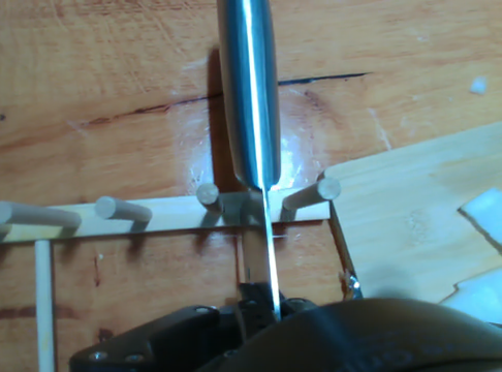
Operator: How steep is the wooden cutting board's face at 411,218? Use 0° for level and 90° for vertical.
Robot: 0°.
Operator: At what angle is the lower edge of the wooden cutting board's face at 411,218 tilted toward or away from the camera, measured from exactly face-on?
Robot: Toward by 3°.
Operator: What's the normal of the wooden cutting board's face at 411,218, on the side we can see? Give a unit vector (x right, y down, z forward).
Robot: [0.05, -0.11, -0.99]
